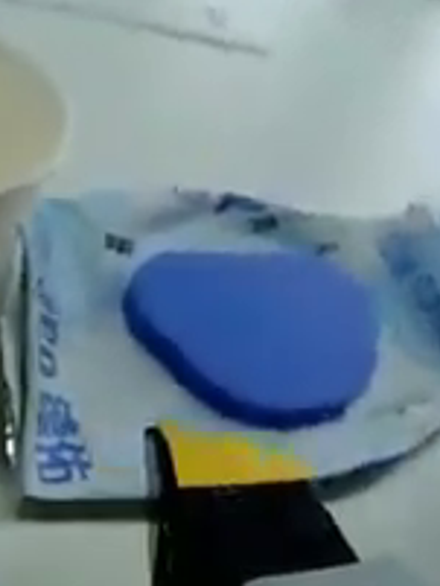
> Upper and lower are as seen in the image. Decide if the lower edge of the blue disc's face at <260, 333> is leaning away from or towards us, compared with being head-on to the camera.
towards
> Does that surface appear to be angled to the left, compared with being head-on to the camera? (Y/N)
N
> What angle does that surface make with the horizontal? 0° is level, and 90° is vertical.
1°
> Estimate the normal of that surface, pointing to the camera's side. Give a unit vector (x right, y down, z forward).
(0.45, -0.62, -0.64)
